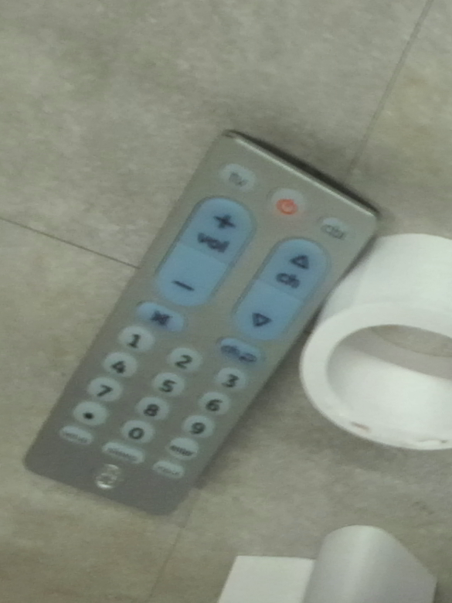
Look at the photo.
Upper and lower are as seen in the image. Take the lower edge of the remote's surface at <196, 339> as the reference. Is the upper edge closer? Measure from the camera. Yes
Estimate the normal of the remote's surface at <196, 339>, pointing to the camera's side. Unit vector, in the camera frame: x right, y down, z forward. [-0.29, 0.55, -0.78]
